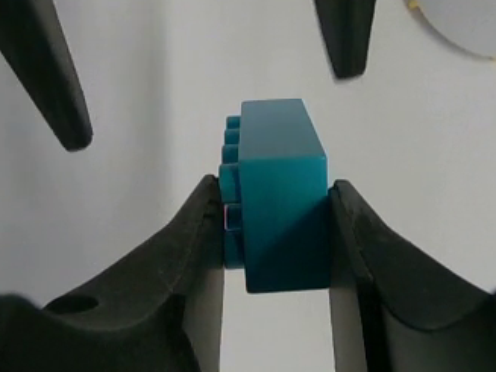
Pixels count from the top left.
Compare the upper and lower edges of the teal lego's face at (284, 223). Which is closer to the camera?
upper
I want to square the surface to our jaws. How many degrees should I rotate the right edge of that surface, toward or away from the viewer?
turn it 5 deg toward the viewer
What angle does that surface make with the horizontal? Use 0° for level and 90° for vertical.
35 deg
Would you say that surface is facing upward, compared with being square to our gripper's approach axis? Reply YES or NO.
YES
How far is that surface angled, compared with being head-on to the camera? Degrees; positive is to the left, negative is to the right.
-6
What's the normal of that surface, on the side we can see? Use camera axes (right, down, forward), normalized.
x=0.03, y=0.32, z=-0.95
